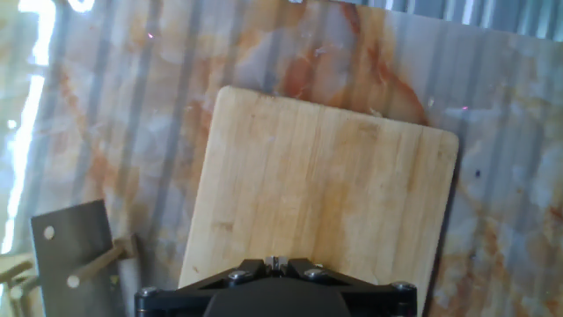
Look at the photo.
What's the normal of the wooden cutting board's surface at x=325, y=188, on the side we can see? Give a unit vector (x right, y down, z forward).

x=0.05, y=0.05, z=-1.00

